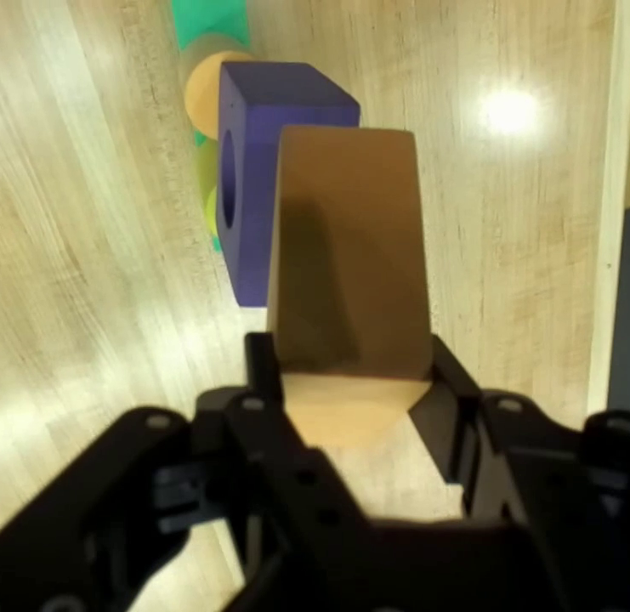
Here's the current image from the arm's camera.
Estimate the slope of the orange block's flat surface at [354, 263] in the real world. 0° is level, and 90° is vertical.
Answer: 49 deg
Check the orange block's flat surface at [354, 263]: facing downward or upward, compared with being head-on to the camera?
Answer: up
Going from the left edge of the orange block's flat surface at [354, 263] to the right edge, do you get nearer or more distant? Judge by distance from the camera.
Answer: more distant
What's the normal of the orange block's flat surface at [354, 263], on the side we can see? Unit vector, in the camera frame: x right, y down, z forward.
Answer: x=0.10, y=-0.36, z=-0.93
